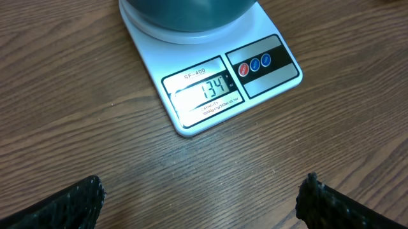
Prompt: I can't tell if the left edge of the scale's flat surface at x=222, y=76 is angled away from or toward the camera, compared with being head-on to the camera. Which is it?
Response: Toward

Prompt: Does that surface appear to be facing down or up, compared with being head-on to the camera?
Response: Up

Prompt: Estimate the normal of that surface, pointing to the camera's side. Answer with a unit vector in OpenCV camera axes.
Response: (0.13, -0.23, -0.97)

